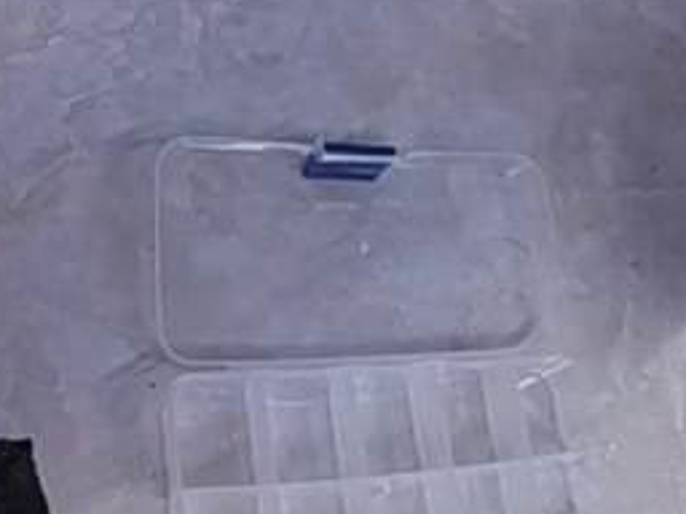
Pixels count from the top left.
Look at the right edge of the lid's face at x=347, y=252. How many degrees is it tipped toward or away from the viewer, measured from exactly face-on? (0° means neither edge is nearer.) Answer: away from the viewer by 20 degrees
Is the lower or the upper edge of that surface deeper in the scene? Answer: the upper edge
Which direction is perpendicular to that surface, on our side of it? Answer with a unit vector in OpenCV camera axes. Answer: x=0.31, y=-0.35, z=-0.88
